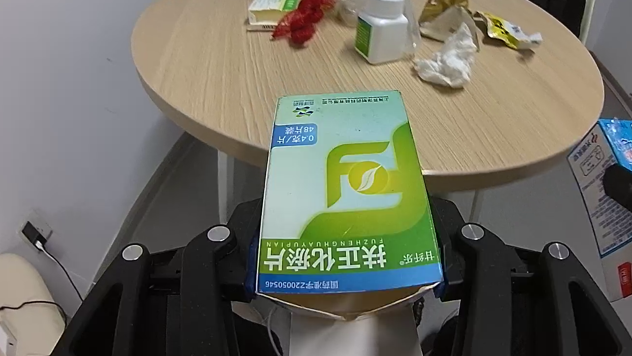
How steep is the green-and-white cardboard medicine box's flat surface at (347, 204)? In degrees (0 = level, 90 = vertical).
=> 9°.
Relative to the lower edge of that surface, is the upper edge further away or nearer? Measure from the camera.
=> Further away.
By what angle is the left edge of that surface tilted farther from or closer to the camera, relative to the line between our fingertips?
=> 2° farther.
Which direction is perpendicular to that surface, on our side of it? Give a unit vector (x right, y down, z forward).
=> [-0.09, -0.51, -0.86]
